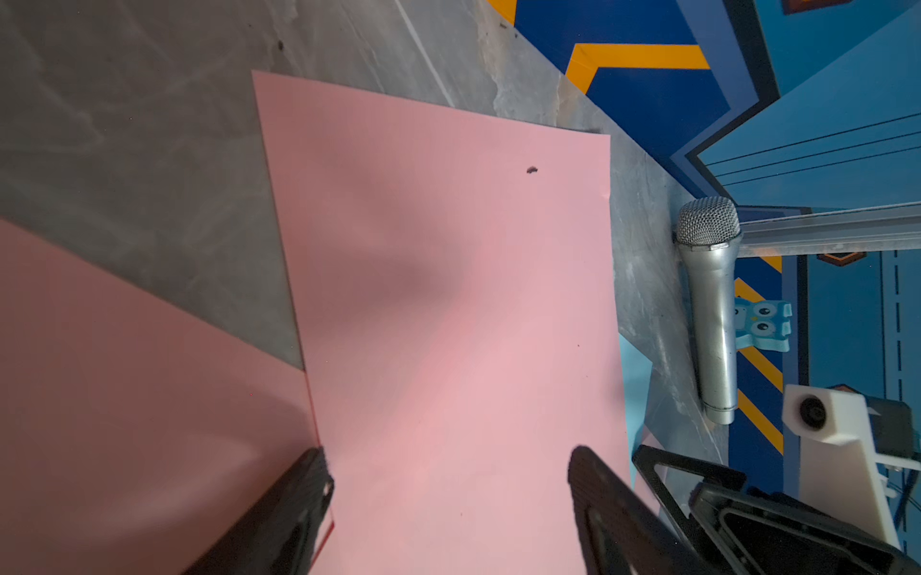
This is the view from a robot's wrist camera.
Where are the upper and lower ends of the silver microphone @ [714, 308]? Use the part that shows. [709, 197] and [720, 424]
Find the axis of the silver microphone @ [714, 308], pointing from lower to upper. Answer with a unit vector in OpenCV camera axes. x=-0.31, y=-0.88, z=-0.36
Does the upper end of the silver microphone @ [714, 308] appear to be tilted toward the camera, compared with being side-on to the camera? Yes
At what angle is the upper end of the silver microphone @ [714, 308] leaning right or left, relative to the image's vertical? Left by 3 deg
